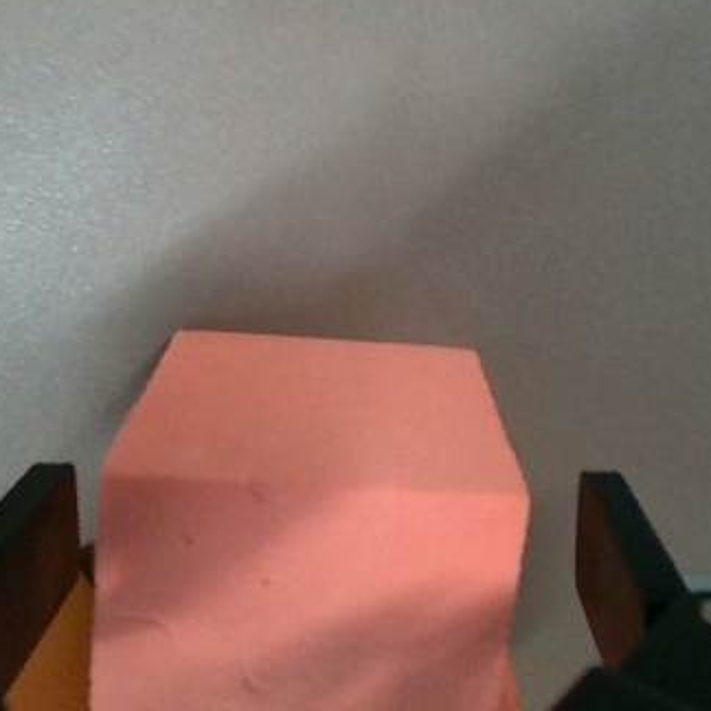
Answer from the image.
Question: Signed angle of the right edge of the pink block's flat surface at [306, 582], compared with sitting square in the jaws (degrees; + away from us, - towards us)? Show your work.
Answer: Normal (right, down, forward): [0.01, 0.34, -0.94]
Line between the fingertips: [1.00, -0.02, -0.04]
Result: 2

